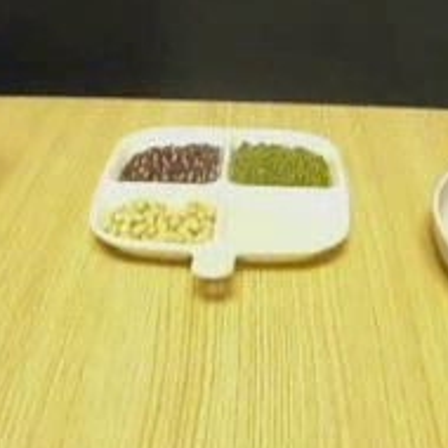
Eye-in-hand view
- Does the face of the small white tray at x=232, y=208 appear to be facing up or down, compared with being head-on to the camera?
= up
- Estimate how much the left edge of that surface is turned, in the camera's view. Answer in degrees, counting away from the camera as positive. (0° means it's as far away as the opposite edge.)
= 1
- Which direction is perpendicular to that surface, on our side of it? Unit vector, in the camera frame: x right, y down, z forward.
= x=-0.02, y=-0.82, z=-0.57
